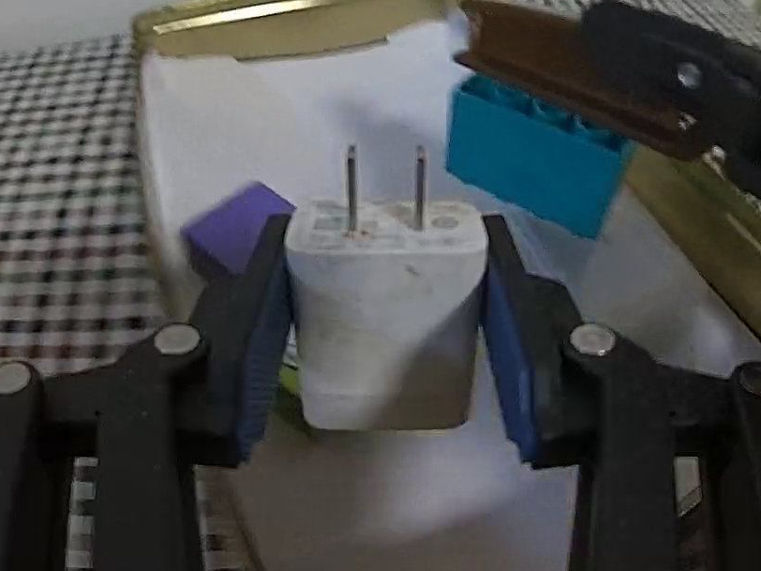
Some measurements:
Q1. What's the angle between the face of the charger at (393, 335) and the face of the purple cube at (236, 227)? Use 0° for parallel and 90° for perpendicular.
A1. 69 degrees.

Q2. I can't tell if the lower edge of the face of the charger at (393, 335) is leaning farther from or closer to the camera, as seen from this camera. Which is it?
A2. Farther.

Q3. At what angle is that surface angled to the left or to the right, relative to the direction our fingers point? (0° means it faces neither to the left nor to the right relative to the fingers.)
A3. 2 degrees left.

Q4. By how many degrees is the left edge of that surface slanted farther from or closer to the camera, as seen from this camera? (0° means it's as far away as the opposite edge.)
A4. 2 degrees farther.

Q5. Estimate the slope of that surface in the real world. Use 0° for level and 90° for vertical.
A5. 68 degrees.

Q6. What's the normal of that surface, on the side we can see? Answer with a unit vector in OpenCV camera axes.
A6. [-0.04, 0.56, -0.83]

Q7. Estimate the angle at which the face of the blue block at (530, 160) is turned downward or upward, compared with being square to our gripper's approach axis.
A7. 12 degrees down.

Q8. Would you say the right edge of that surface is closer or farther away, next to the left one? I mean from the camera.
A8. Closer.

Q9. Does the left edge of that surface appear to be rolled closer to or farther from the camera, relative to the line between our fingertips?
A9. Farther.

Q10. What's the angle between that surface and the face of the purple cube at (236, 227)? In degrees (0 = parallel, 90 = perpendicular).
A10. 85 degrees.

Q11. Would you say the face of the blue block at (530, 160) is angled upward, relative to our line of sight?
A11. No.

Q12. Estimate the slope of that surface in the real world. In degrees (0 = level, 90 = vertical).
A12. 83 degrees.

